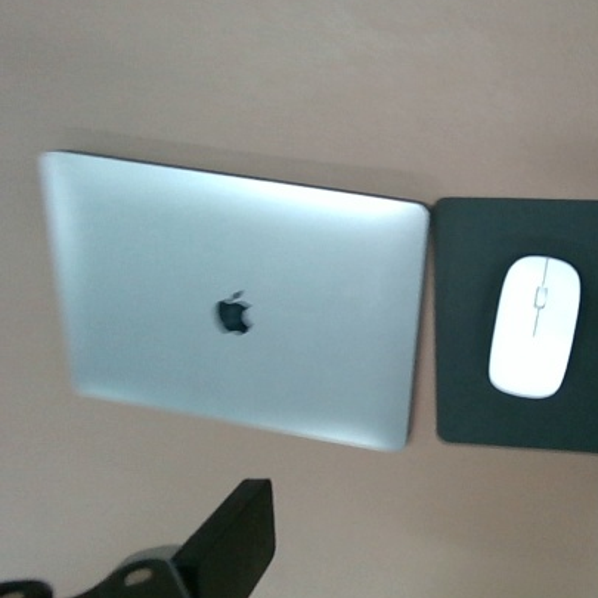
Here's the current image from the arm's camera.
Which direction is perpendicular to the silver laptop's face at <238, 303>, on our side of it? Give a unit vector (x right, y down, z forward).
(-0.39, 0.32, -0.86)
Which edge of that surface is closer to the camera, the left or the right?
the right edge
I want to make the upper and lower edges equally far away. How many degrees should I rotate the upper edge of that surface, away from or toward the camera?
turn it away from the camera by 22°
